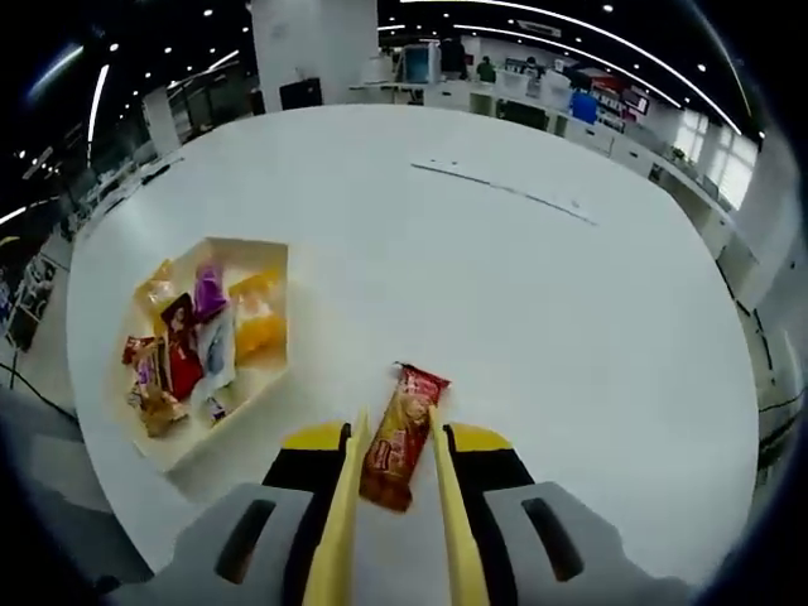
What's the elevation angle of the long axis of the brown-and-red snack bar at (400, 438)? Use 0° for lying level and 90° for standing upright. 3 degrees.
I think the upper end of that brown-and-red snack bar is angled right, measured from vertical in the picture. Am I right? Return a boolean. True
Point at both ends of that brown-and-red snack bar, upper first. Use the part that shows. (423, 369) and (375, 506)
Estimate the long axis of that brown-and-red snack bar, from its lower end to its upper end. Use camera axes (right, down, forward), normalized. (0.31, -0.77, 0.56)
